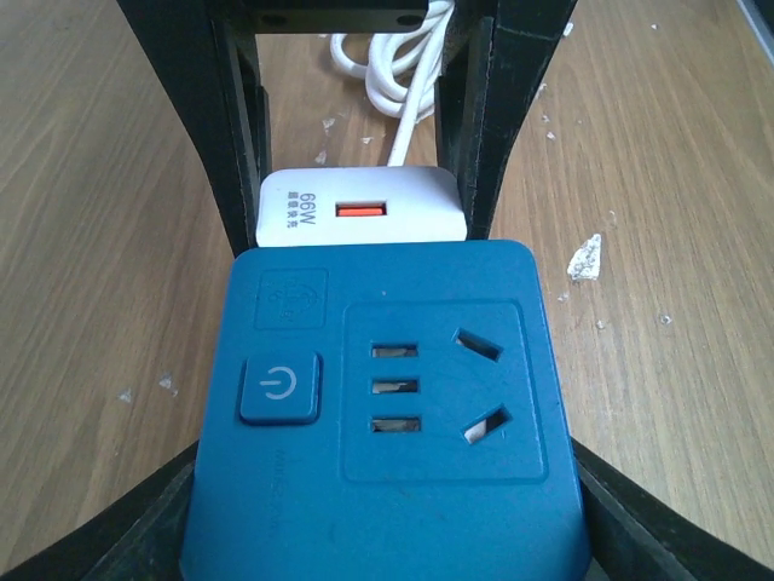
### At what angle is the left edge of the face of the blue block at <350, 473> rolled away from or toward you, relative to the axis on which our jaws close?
Away by 1°.

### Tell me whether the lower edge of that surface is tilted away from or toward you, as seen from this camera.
Toward.

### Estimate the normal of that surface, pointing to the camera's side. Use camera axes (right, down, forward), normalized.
x=-0.03, y=-0.49, z=-0.87

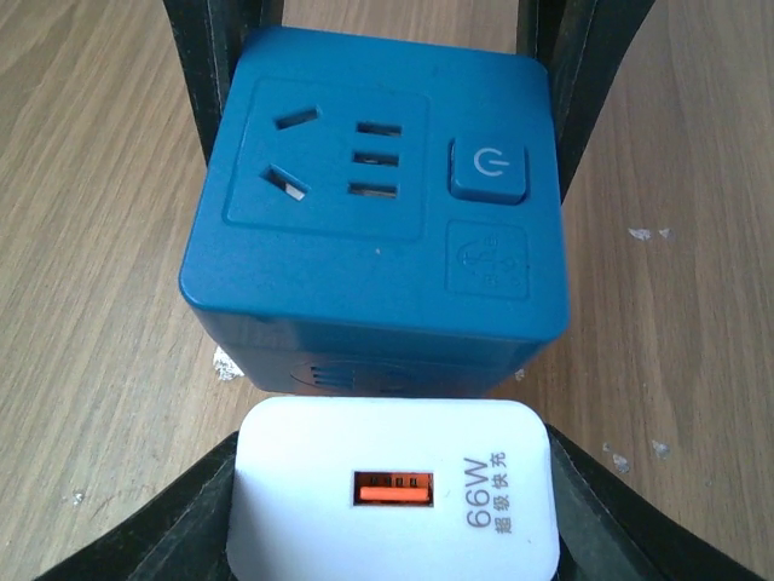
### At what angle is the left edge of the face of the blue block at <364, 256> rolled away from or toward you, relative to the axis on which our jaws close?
Toward by 5°.

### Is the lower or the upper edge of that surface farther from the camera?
Upper.

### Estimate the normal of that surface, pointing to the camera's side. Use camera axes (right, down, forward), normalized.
x=0.07, y=-0.41, z=-0.91

